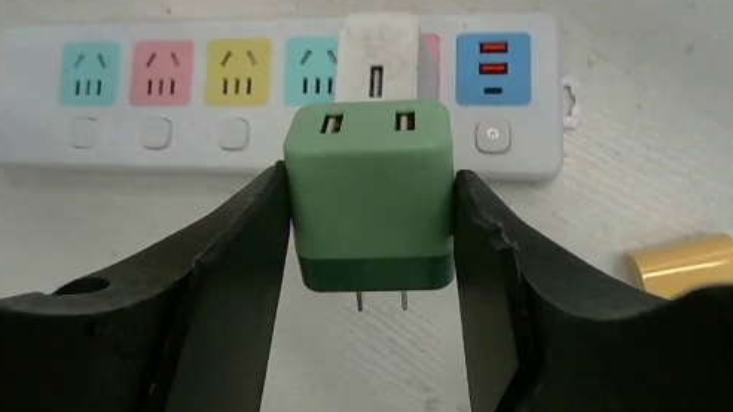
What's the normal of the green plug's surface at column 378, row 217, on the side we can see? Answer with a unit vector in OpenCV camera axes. x=-0.06, y=0.55, z=-0.83
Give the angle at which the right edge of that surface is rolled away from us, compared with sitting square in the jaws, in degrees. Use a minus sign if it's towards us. -1
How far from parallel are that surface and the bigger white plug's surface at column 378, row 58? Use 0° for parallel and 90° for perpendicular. 36 degrees
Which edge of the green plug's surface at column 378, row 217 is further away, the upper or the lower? Lower
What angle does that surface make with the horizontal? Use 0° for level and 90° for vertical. 35 degrees
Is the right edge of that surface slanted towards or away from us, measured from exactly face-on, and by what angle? Towards by 3 degrees
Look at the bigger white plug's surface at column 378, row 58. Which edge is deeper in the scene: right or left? Left
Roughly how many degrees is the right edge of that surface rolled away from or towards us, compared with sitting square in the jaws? Towards by 11 degrees
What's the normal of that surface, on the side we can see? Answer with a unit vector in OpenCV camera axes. x=-0.24, y=-0.02, z=-0.97
